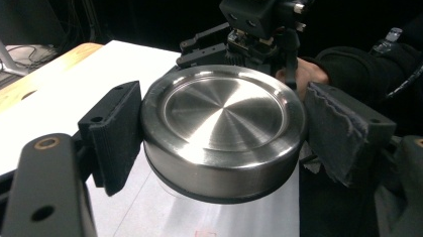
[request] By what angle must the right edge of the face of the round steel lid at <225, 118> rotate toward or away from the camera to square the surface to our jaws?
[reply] 0 degrees
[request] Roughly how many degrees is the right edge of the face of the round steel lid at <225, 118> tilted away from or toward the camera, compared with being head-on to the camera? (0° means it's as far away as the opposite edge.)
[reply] 4 degrees away from the camera
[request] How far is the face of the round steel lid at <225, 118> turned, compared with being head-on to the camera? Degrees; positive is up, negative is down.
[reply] 45
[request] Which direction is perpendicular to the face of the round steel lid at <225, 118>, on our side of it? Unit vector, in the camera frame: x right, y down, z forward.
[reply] x=0.01, y=-0.70, z=-0.71
